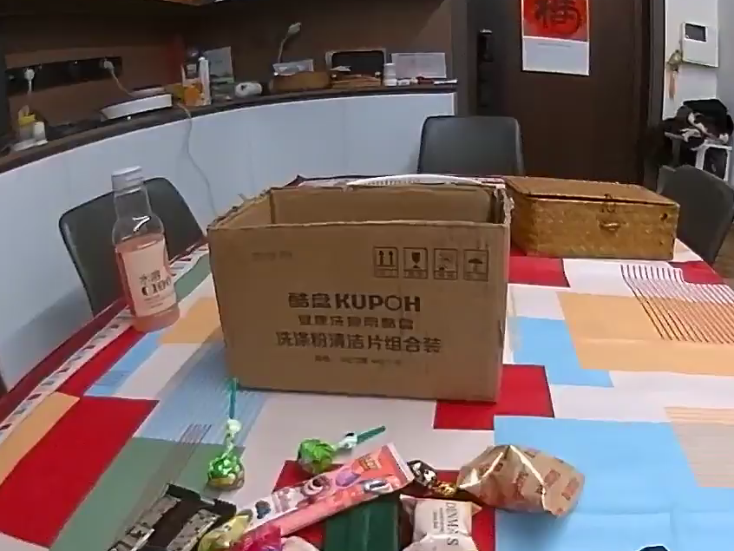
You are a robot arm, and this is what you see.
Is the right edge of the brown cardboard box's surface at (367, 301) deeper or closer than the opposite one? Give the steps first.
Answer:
Normal (right, down, forward): [-0.22, 0.38, -0.90]
Result: Closer
